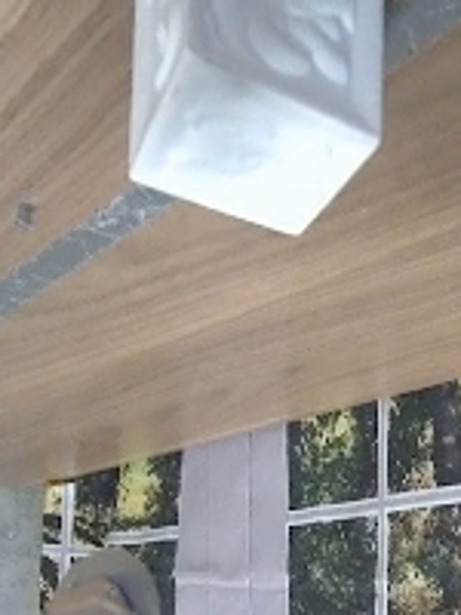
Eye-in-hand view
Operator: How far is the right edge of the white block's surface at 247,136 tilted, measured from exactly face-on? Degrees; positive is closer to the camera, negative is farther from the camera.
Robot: 1
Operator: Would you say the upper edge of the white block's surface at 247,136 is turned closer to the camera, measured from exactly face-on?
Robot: Yes
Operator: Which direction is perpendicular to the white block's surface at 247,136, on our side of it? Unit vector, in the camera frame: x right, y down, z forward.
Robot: x=-0.01, y=0.85, z=-0.53
